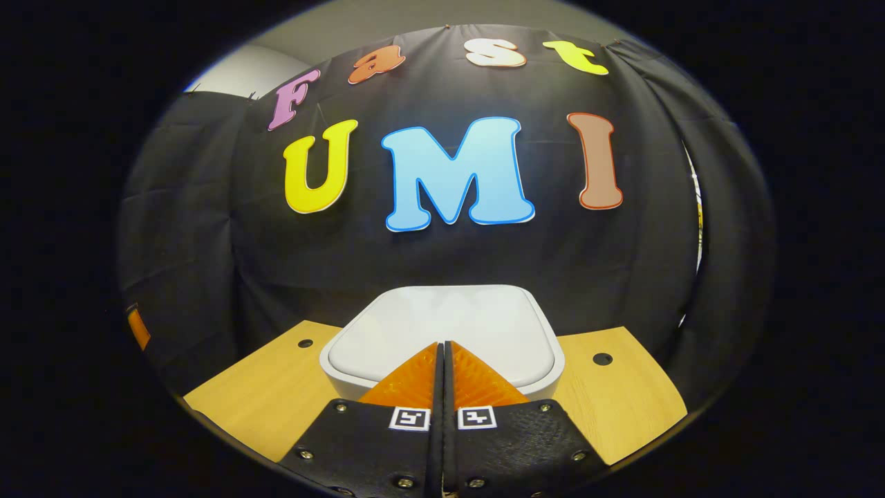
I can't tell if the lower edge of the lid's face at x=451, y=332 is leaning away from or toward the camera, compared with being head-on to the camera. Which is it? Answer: Toward the camera.
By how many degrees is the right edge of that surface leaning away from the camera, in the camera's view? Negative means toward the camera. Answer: -3
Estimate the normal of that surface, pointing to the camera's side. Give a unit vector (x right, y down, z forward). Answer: x=-0.05, y=-0.98, z=-0.17
